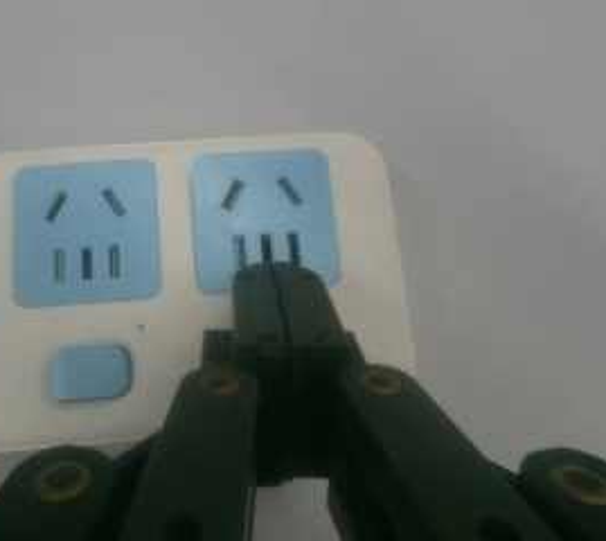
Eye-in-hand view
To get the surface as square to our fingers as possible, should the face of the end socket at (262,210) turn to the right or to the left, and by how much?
Turn it left by 2°.
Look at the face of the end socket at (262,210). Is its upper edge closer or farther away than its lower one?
Farther away.
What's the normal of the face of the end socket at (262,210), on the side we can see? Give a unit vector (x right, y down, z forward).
x=0.19, y=-0.19, z=-0.96
